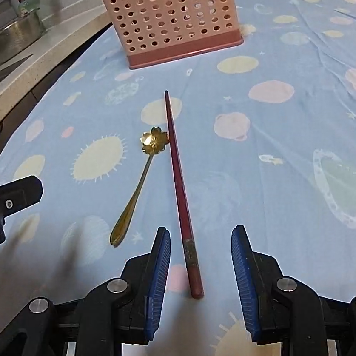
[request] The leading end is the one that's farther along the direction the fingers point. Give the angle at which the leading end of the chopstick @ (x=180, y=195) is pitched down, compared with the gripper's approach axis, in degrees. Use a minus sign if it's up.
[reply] -31
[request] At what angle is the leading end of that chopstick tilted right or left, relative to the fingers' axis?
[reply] 11° left.
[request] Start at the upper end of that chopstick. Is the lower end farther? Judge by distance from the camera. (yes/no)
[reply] No.
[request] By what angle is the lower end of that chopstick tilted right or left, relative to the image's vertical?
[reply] 9° right.
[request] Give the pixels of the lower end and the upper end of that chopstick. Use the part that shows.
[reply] (x=198, y=299) and (x=165, y=90)
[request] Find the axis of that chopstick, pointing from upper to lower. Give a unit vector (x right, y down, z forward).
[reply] x=0.11, y=0.73, z=-0.67
